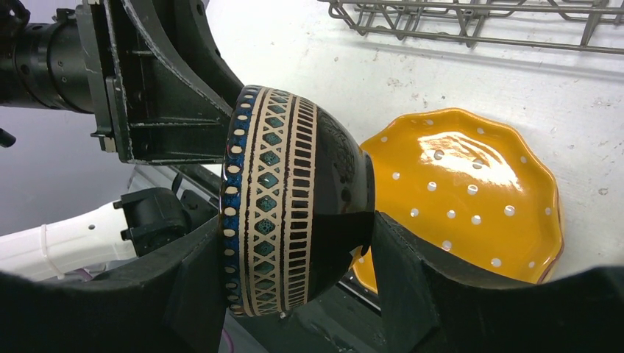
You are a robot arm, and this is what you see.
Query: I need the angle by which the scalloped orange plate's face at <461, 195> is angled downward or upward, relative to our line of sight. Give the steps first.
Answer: Normal (right, down, forward): (-0.55, -0.15, -0.82)
Result: 6° up
